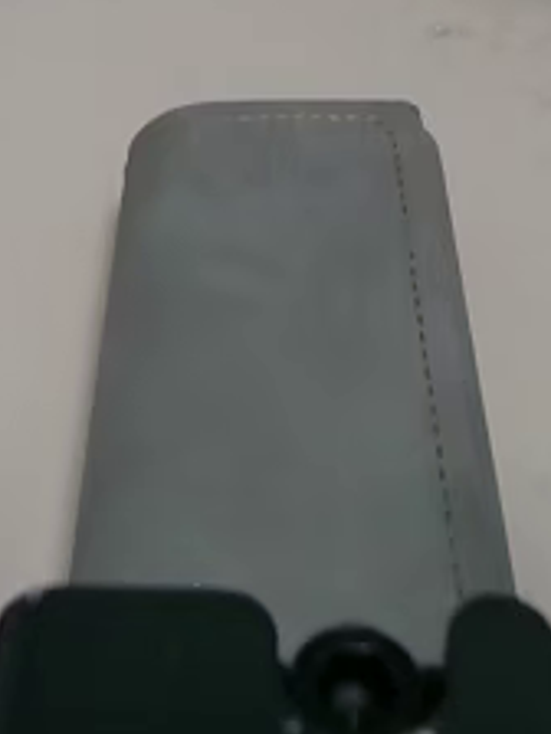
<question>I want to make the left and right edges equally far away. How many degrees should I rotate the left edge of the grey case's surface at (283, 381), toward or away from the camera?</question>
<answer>turn it toward the camera by 1 degree</answer>
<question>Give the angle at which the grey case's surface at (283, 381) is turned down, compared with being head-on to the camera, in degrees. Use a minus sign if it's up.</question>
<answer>-39</answer>
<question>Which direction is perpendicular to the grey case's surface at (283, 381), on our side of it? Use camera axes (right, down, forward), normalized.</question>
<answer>[-0.02, -0.64, -0.77]</answer>
